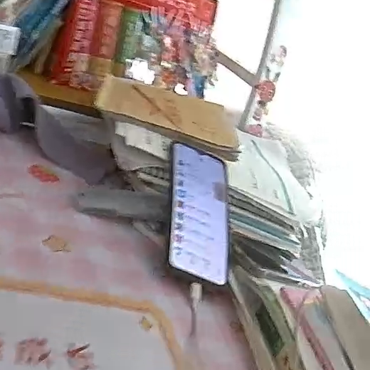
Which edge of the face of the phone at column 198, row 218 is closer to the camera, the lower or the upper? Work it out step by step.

Normal (right, down, forward): (0.45, -0.54, -0.71)
Result: lower

